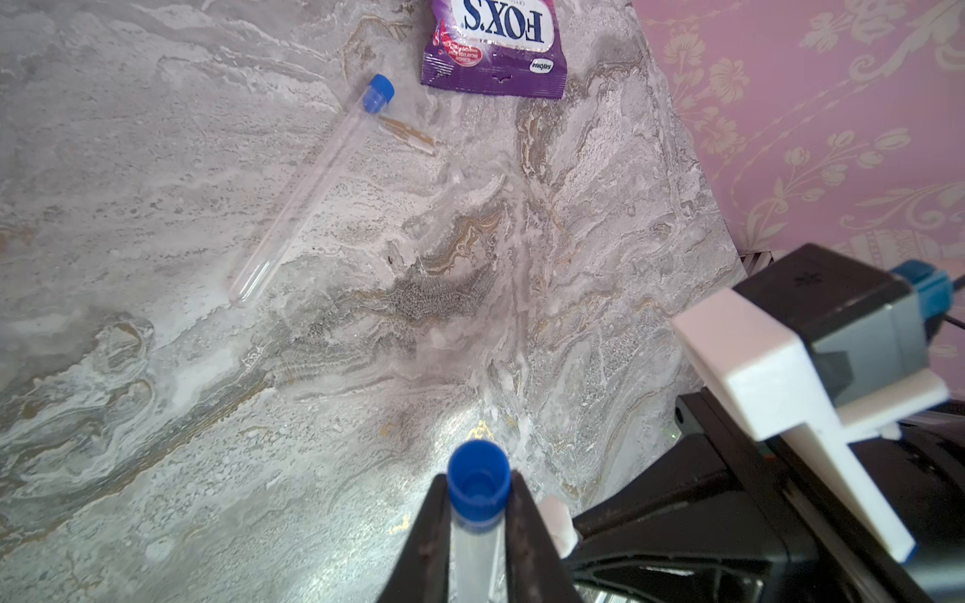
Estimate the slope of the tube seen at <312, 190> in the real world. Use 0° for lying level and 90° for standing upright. 1 deg
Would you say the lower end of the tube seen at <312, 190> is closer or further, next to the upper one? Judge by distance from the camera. closer
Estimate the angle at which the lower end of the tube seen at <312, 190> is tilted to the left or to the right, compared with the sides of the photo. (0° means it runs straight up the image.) left by 35 deg
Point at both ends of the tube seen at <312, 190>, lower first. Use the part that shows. <233, 305> and <388, 79>
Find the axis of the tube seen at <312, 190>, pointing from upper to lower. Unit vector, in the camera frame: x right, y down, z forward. x=-0.44, y=0.86, z=-0.26
